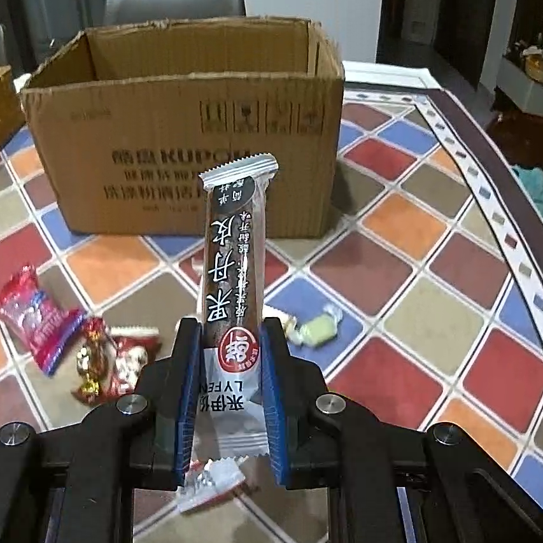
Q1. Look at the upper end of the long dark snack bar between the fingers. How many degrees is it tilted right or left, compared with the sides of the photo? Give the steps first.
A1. Ends: upper (x=232, y=153); lower (x=232, y=460)
Result: 0 degrees

